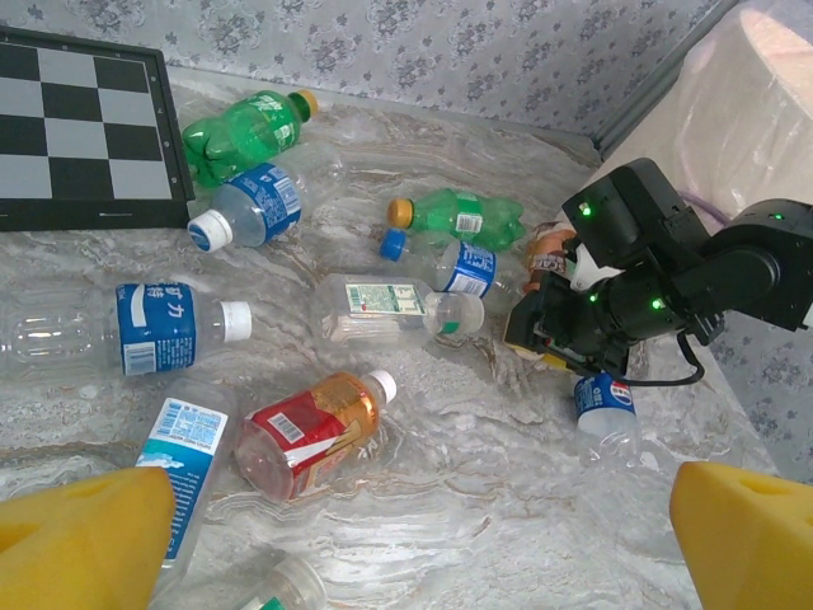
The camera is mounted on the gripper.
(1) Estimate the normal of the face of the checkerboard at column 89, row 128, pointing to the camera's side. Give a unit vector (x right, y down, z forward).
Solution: (0.42, -0.47, -0.77)
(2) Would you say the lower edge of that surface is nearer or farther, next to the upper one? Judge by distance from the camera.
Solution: Nearer
